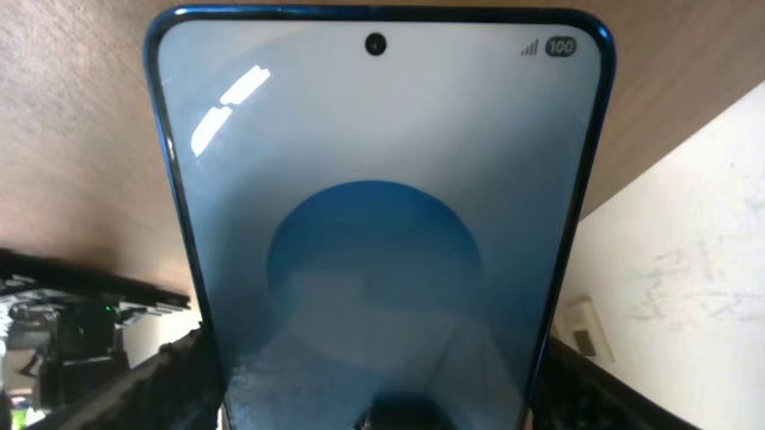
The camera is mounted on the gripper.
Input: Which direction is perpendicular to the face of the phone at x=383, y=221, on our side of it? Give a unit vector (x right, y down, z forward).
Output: [-0.03, 0.41, -0.91]
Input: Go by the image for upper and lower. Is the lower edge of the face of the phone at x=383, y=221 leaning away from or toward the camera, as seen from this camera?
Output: Away
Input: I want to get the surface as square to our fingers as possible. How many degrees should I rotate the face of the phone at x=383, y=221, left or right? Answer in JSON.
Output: {"turn": "right", "degrees": 1}
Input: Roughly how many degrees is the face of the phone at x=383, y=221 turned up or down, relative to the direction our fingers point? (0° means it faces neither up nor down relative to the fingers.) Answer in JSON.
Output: {"direction": "up", "degrees": 2}
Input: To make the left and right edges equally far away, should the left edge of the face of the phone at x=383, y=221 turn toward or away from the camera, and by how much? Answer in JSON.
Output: {"turn": "toward", "degrees": 2}
